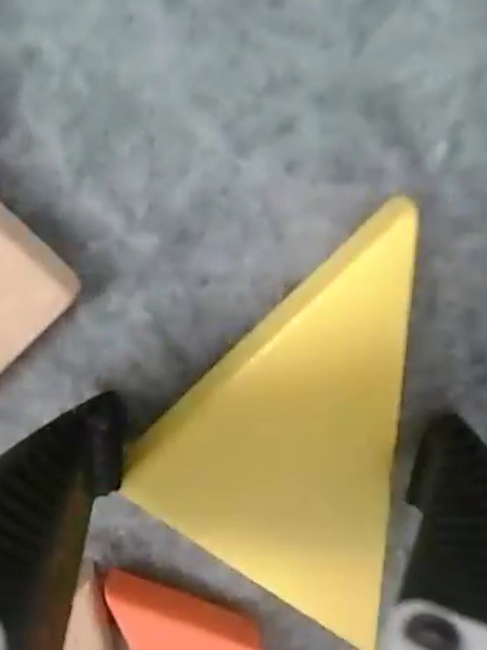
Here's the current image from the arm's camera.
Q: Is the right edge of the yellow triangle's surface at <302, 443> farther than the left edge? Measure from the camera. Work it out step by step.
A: Normal (right, down, forward): x=0.08, y=0.45, z=-0.89
Result: Yes.
